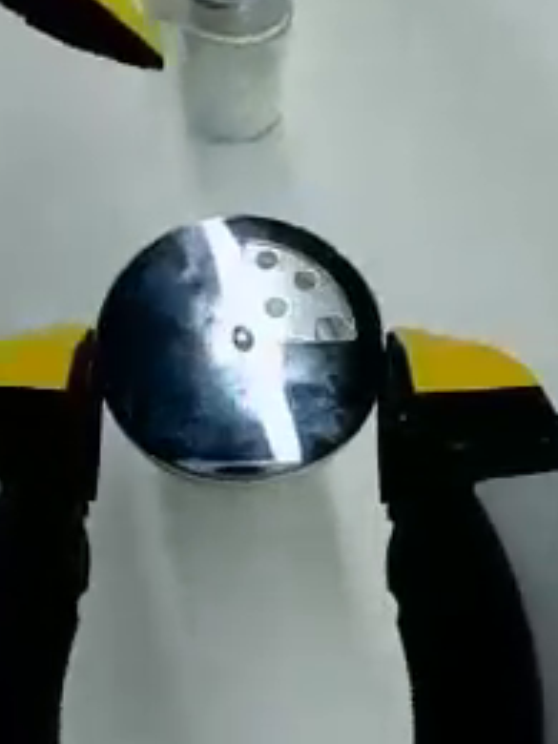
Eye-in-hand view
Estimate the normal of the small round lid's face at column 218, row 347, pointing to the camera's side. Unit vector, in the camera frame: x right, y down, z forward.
(-0.01, -0.14, -0.99)

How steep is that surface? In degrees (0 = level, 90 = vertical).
7 degrees

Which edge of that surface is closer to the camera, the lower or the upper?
lower

